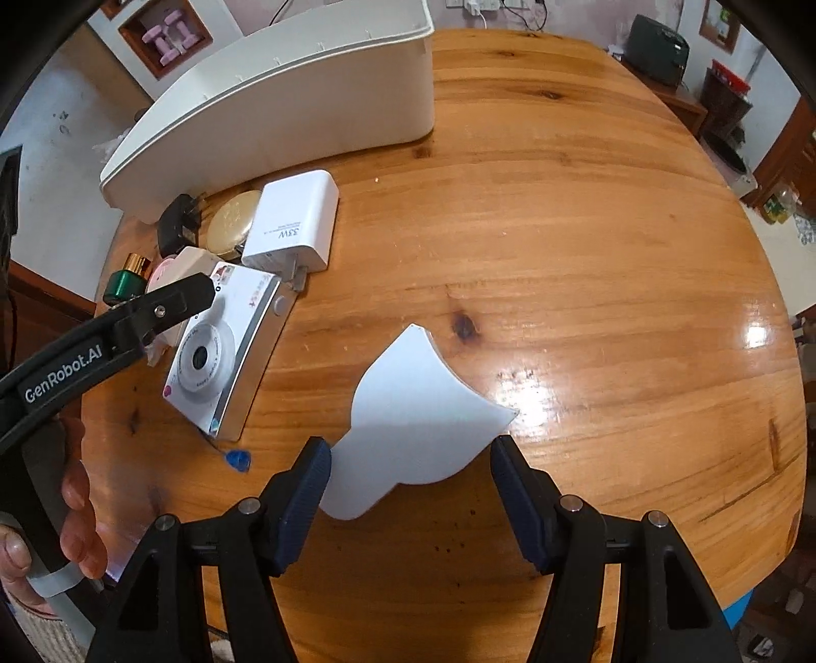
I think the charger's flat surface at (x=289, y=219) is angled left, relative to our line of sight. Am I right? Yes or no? Yes
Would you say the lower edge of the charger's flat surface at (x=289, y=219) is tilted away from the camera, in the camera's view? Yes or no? No
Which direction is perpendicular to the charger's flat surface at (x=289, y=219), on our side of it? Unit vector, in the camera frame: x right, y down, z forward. x=-0.17, y=-0.30, z=-0.94
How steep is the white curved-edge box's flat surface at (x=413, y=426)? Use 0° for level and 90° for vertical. 5°
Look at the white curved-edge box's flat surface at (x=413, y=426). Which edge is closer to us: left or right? Right
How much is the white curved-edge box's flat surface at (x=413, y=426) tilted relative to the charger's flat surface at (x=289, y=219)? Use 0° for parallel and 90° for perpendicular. 6°
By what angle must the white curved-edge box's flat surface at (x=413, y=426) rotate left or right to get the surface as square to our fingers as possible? Turn it right by 10°
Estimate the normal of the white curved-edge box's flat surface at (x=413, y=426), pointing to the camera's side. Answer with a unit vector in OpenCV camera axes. x=-0.16, y=-0.40, z=-0.90
